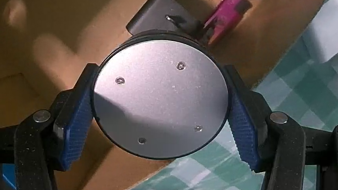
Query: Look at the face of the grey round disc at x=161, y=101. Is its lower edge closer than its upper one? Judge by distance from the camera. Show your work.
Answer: Normal (right, down, forward): [0.01, 0.32, -0.95]
Result: nope
